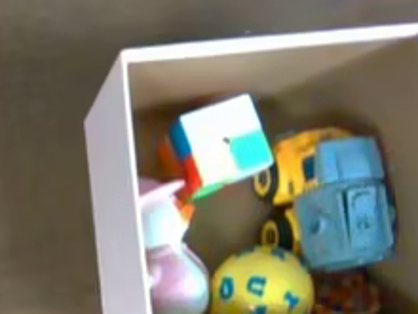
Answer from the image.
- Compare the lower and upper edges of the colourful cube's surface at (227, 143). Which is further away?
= Upper
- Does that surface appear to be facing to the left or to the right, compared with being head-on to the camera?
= Right
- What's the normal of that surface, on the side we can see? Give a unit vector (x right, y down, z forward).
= (0.37, -0.30, -0.88)
